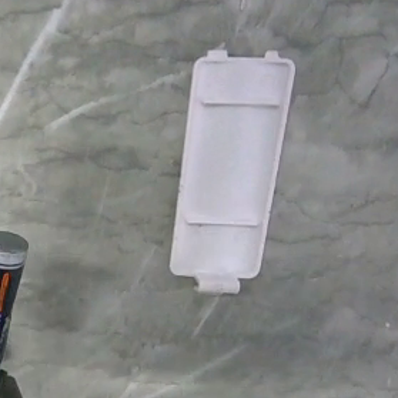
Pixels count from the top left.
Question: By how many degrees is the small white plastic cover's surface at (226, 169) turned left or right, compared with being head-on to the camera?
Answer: right by 15 degrees

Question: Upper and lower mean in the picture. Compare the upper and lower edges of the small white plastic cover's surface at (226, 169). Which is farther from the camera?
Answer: lower

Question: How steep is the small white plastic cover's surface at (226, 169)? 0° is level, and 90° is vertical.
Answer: 0 degrees

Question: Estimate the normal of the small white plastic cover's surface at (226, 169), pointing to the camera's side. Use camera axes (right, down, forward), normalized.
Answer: (0.21, 0.21, -0.95)

